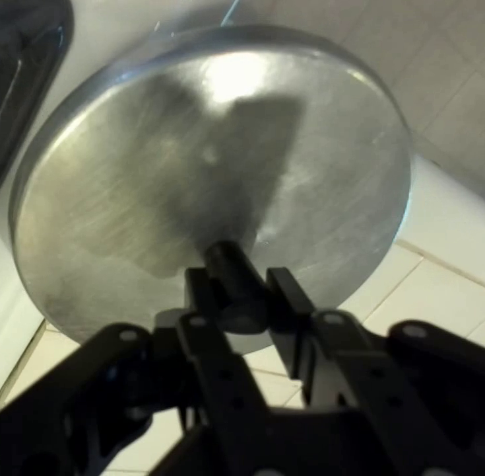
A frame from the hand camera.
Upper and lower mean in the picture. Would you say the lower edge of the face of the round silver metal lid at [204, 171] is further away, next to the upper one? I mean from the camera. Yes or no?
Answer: yes
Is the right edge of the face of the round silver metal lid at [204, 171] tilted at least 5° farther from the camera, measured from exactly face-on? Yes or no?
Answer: yes
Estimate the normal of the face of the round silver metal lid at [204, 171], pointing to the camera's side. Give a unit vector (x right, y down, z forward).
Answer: [0.27, 0.58, -0.77]
